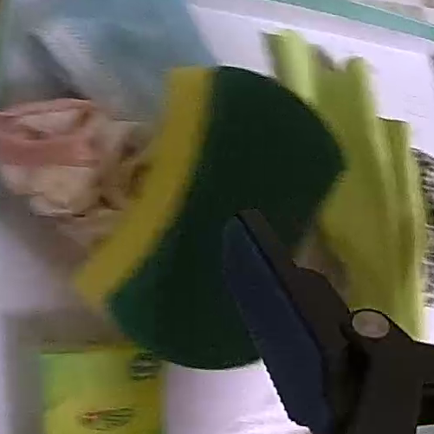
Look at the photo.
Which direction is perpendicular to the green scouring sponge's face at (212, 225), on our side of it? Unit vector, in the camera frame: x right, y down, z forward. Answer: x=0.56, y=0.20, z=-0.80
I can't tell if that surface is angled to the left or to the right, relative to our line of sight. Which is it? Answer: Right.
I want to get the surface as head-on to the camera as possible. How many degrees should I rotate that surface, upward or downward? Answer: Turn it 15° up.
